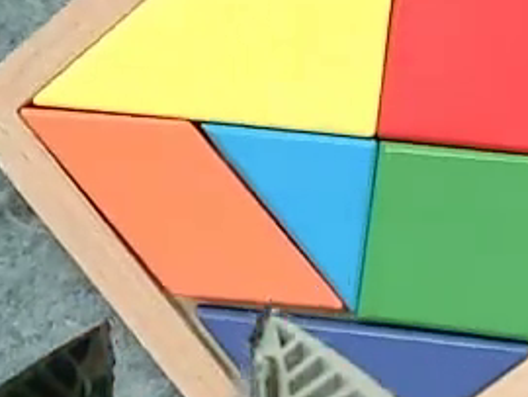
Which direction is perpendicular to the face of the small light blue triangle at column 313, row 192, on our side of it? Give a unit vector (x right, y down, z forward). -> x=0.01, y=0.03, z=-1.00
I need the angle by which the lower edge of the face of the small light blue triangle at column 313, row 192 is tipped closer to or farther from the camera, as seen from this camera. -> farther from the camera by 2 degrees
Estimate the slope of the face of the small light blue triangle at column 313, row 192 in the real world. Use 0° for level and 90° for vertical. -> 1 degree
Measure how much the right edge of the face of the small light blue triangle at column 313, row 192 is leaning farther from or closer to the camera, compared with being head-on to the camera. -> farther from the camera by 4 degrees
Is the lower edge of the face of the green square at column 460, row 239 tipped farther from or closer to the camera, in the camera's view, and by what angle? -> farther from the camera by 5 degrees
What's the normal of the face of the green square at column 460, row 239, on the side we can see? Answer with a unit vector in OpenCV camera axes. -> x=0.01, y=0.05, z=-1.00
